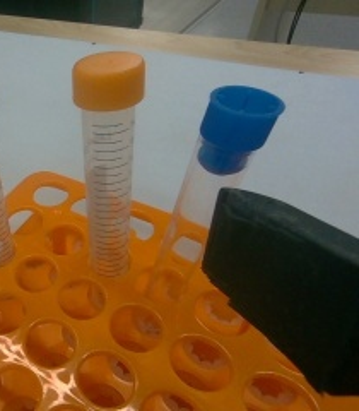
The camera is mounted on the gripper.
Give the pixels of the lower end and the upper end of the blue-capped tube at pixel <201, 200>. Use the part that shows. <156, 300> and <251, 87>
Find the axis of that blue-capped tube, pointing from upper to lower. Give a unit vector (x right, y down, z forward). x=-0.25, y=0.69, z=0.68
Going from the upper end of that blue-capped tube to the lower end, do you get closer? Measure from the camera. no
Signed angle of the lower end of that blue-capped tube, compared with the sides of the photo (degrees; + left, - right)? 24
